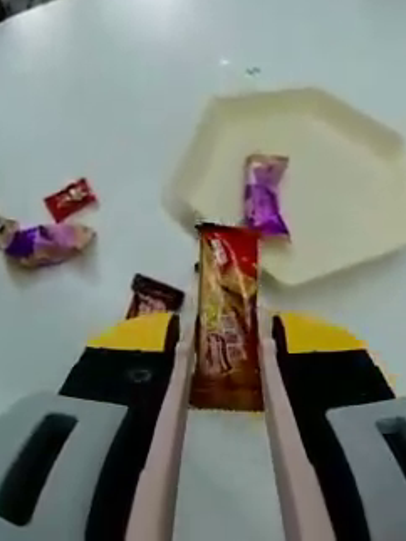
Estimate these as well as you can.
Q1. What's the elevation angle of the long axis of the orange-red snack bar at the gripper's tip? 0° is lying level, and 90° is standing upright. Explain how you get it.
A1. Ends: upper column 228, row 223; lower column 226, row 411
Axis, lower to upper (right, down, forward): x=0.06, y=-0.83, z=0.56
Up: x=-0.01, y=-0.43, z=-0.90
Result: 8 deg

